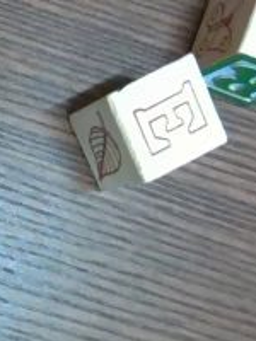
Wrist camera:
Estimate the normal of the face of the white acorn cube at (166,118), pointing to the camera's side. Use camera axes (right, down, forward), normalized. (0.45, -0.12, -0.88)
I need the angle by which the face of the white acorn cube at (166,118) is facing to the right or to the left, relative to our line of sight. To the right by 30 degrees.
